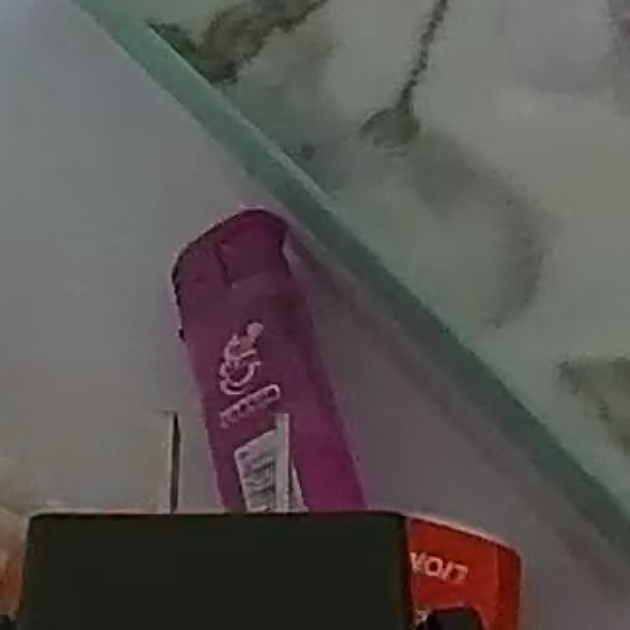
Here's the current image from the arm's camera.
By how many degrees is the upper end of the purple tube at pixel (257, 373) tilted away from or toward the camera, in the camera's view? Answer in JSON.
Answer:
{"direction": "away", "degrees": 37}
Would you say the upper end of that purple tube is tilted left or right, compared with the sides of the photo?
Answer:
Left
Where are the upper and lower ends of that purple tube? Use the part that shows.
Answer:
(214, 219) and (299, 528)
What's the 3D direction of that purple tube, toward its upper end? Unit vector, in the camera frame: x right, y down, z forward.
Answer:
(-0.25, -0.75, 0.61)
